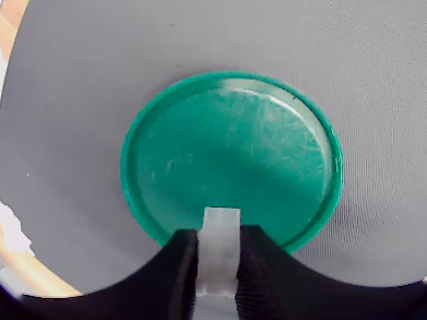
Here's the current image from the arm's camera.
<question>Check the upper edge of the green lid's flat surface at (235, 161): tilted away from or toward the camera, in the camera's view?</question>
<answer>toward</answer>
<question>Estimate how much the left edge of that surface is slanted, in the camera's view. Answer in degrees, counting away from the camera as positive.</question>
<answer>6</answer>
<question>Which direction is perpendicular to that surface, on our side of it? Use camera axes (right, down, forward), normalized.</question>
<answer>x=-0.16, y=0.33, z=-0.93</answer>
